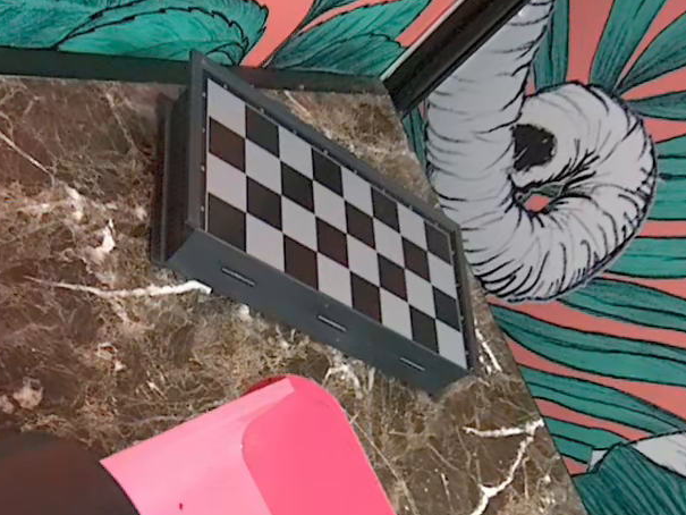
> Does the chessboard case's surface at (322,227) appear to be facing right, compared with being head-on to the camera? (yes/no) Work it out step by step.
Normal (right, down, forward): x=0.69, y=-0.50, z=-0.52
Result: yes
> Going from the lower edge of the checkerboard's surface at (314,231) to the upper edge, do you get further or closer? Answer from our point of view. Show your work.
Normal (right, down, forward): x=0.69, y=-0.50, z=-0.52
Result: further
